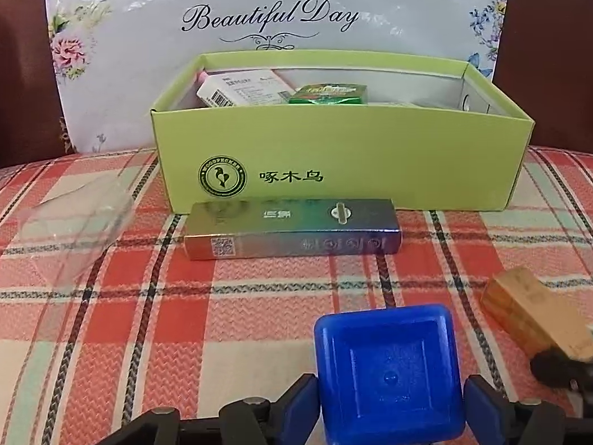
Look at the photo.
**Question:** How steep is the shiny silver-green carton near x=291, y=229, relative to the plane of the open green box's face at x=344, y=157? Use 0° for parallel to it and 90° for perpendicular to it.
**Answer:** 2 degrees

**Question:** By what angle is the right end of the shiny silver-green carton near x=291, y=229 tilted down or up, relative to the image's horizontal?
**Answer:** 2 degrees up

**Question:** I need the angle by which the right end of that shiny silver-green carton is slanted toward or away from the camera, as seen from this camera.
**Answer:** 1 degree away

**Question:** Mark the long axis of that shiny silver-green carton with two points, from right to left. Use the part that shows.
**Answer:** x=400, y=226 and x=183, y=234

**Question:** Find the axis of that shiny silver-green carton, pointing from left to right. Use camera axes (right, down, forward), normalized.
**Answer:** [1.00, -0.03, 0.03]

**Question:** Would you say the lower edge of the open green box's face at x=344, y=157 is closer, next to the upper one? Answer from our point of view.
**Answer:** no

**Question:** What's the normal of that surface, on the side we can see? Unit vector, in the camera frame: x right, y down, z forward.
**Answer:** [0.00, 0.63, -0.78]

